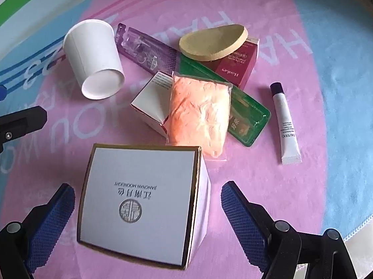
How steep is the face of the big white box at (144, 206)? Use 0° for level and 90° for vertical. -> 0 degrees
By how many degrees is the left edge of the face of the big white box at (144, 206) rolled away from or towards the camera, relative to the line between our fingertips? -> Away from the camera by 19 degrees
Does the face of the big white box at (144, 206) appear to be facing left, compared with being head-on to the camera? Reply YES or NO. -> YES
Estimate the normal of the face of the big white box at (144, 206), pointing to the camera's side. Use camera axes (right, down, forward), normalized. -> (-0.15, -0.33, -0.93)
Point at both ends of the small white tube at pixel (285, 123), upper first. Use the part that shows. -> (275, 82) and (291, 164)
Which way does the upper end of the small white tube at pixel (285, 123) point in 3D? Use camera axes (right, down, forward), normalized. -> (-0.08, -0.97, 0.22)
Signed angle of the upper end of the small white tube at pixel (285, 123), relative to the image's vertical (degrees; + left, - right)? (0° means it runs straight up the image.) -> 12
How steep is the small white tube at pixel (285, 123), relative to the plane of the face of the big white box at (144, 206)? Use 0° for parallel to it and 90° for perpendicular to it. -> 8 degrees
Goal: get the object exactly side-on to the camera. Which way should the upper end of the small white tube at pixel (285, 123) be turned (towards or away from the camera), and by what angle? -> Turn it towards the camera by 13 degrees
